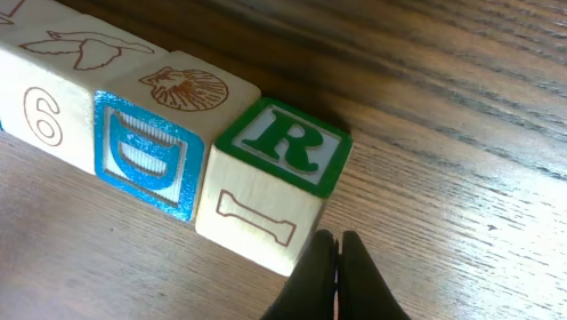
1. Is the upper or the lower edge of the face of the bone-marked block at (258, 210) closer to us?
upper
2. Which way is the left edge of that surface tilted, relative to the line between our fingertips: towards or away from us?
away
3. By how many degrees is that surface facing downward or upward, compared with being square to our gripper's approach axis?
0°
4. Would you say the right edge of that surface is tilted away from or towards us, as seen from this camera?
towards
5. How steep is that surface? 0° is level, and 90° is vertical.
2°
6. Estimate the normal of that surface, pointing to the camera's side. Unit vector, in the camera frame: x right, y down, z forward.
(-0.37, 0.51, -0.78)
